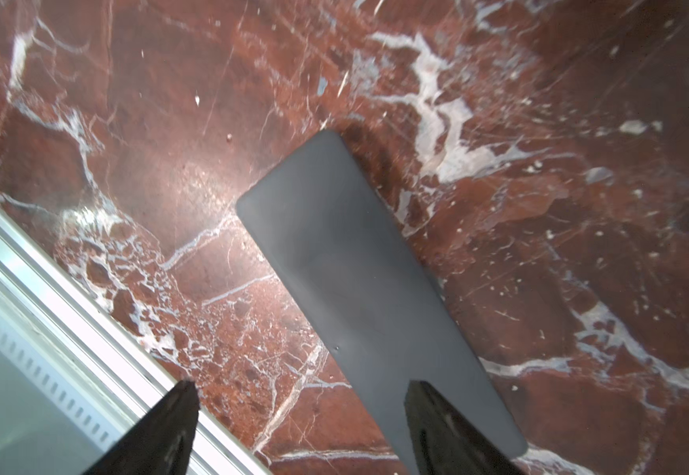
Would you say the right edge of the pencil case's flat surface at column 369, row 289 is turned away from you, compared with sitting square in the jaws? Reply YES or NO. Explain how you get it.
Normal (right, down, forward): (-0.07, 0.24, -0.97)
Line between the fingertips: (0.99, 0.01, 0.15)
Result: NO
